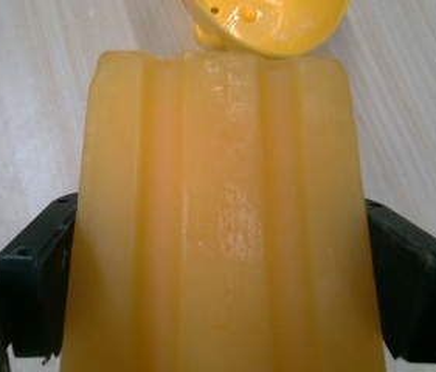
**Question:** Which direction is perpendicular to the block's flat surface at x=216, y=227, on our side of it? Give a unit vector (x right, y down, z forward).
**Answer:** x=0.11, y=-0.24, z=-0.97

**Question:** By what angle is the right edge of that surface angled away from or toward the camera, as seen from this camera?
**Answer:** away by 6 degrees

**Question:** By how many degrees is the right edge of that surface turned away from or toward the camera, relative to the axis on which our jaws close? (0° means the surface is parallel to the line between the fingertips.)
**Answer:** toward by 1 degree

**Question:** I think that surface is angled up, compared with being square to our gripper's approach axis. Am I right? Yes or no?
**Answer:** yes

